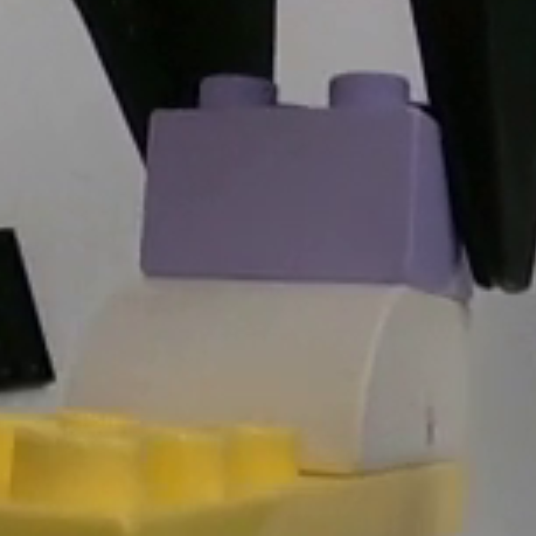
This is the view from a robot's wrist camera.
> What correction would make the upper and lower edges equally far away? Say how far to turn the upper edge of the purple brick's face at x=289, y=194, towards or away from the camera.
turn it towards the camera by 12 degrees
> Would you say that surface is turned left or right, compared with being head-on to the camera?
left
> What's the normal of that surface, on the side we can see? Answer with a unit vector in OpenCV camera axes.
[-0.35, -0.14, -0.92]
